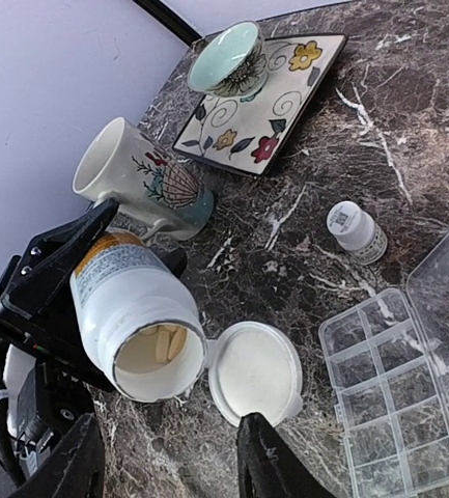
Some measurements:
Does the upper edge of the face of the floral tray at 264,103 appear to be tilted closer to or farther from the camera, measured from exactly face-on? Farther
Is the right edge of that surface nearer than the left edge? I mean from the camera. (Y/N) Y
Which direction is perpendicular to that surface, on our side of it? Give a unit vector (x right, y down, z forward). [-0.65, -0.39, -0.66]
